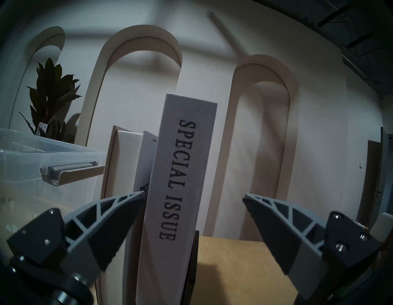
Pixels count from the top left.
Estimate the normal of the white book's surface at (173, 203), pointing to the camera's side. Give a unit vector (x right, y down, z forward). [0.08, 0.00, -1.00]
